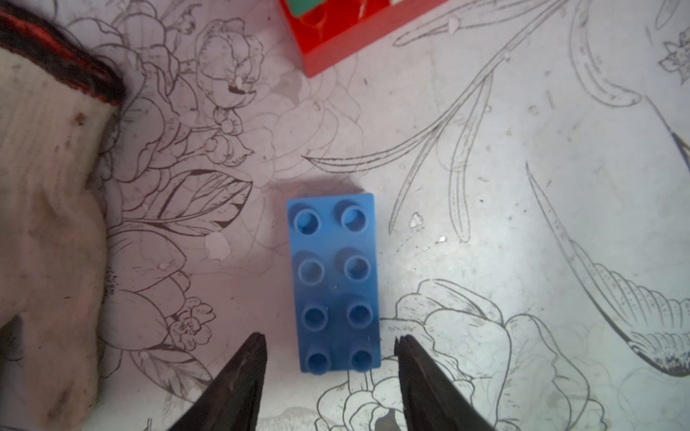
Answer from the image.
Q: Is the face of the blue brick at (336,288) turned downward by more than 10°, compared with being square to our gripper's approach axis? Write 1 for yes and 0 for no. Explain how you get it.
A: Normal (right, down, forward): (0.03, 0.13, -0.99)
Fingers: (-0.04, -0.46, 0.88)
Result: 0
